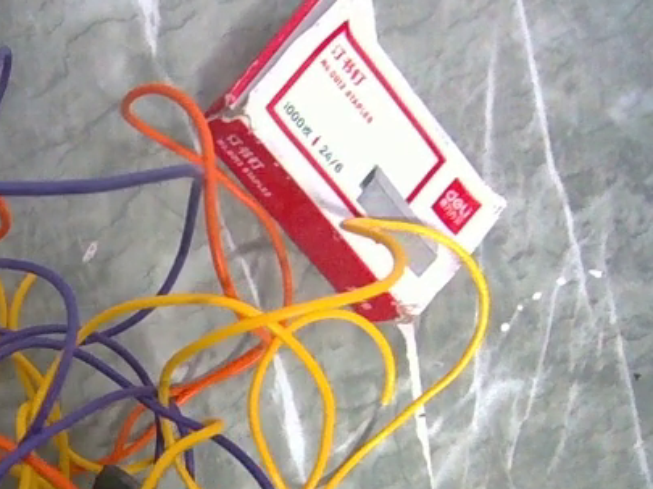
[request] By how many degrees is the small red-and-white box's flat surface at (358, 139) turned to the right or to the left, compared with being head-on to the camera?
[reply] right by 41 degrees
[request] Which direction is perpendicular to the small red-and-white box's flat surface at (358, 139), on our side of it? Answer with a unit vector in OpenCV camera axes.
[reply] x=0.63, y=-0.01, z=-0.78
